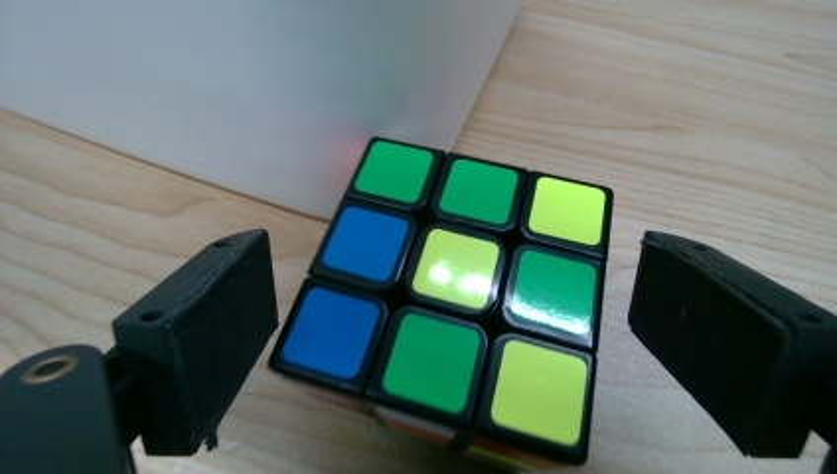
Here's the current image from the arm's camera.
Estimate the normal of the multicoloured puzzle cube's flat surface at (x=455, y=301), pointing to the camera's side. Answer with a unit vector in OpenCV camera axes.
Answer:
[-0.03, -0.49, -0.87]
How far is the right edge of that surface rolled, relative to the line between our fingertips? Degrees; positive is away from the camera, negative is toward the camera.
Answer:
-2
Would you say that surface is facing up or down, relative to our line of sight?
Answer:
up
